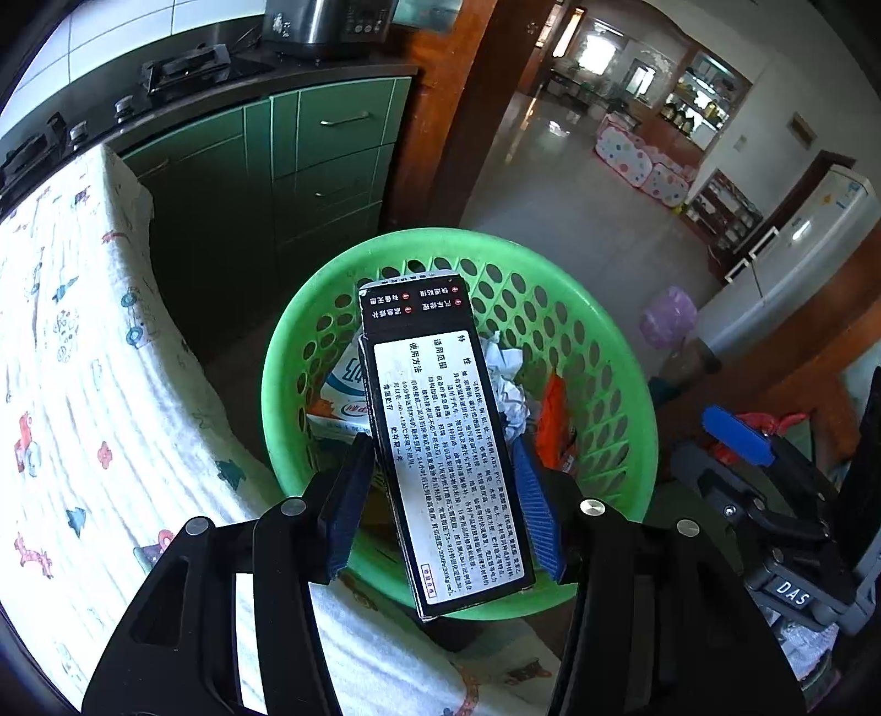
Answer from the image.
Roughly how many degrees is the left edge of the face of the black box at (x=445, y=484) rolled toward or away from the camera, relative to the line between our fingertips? 8° toward
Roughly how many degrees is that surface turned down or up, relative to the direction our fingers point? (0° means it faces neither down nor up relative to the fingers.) 37° up
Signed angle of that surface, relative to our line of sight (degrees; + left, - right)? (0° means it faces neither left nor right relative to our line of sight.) -9
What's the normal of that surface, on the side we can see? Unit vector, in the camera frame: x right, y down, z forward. (0.14, -0.36, -0.92)
